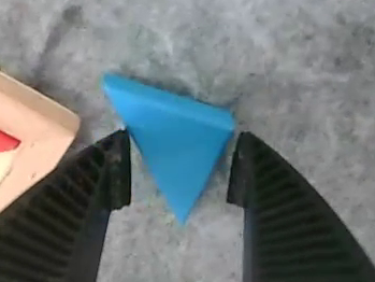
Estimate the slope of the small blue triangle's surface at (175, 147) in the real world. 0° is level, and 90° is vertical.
4 deg
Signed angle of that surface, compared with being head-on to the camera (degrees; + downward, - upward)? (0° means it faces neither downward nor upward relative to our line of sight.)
33
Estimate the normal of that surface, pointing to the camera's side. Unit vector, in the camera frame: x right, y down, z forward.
(0.01, 0.54, -0.84)
